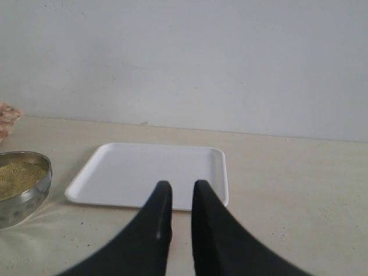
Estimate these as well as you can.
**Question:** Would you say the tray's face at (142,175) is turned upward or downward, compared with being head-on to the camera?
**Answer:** Upward.

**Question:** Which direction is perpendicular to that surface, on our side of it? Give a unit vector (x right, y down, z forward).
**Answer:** [0.01, -0.89, -0.45]

